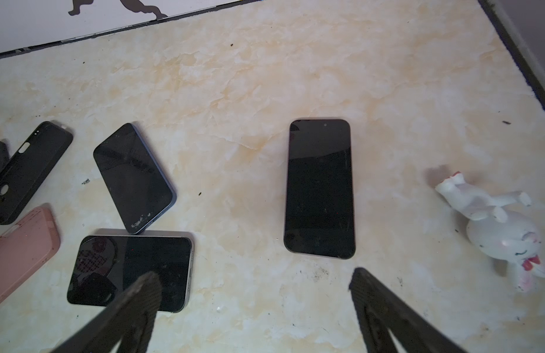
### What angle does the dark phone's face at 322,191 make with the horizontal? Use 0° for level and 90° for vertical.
1°.

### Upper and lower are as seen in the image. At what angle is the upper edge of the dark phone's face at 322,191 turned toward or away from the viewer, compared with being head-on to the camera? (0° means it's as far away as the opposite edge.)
13° away.

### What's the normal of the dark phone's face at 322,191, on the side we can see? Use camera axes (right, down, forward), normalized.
(-0.11, -0.29, -0.95)

